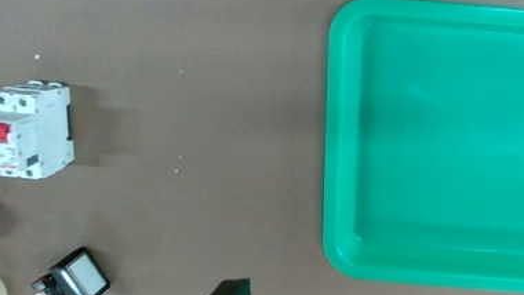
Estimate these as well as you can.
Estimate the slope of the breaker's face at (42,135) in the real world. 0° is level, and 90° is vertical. 89 degrees
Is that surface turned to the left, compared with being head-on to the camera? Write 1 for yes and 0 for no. 0
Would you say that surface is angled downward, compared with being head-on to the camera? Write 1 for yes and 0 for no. 1
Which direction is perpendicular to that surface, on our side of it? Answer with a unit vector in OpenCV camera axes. x=0.94, y=0.13, z=-0.31
